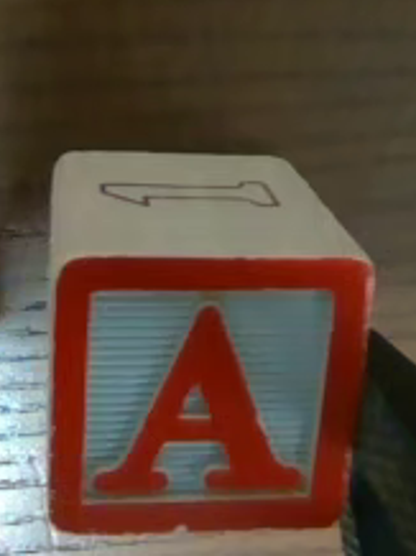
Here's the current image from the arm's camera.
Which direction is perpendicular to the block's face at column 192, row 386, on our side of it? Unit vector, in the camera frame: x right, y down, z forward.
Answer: x=0.14, y=0.39, z=-0.91
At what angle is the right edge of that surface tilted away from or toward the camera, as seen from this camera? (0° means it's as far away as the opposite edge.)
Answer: away by 8 degrees
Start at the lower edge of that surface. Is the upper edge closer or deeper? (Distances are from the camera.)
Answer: closer
